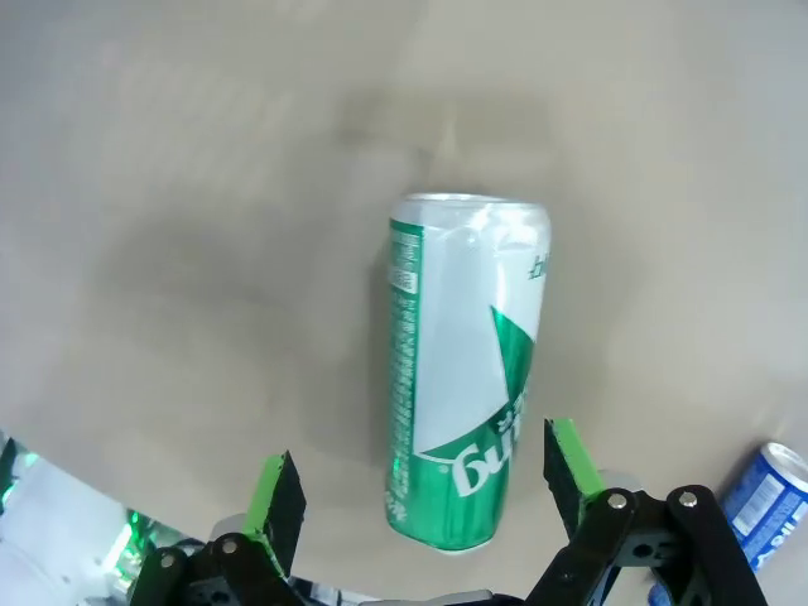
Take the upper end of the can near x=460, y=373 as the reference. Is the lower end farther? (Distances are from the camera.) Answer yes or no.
yes

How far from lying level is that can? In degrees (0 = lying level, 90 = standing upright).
3 degrees

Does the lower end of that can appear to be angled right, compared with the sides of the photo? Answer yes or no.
no

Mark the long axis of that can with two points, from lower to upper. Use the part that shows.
x=432, y=550 and x=482, y=195

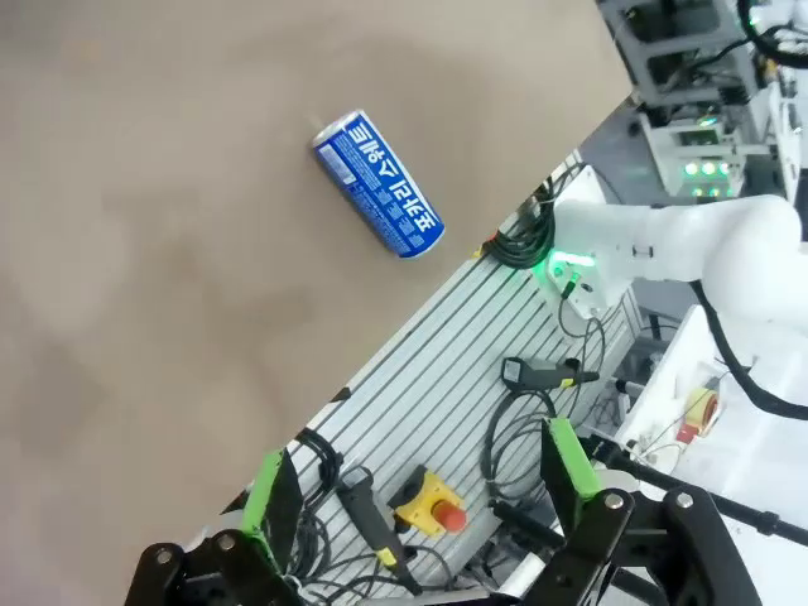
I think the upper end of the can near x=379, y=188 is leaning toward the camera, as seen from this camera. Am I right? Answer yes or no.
yes

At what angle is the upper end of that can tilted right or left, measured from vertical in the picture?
left by 35 degrees

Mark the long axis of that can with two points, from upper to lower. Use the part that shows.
x=332, y=123 and x=424, y=253

